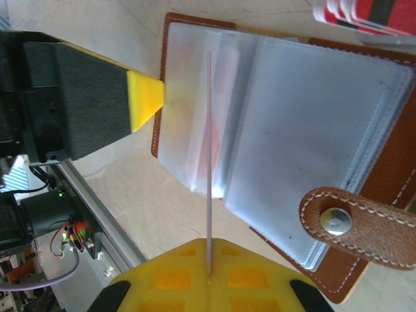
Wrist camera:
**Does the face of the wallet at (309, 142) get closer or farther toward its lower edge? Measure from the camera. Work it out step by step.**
Normal (right, down, forward): [-0.70, 0.22, -0.68]
Result: farther

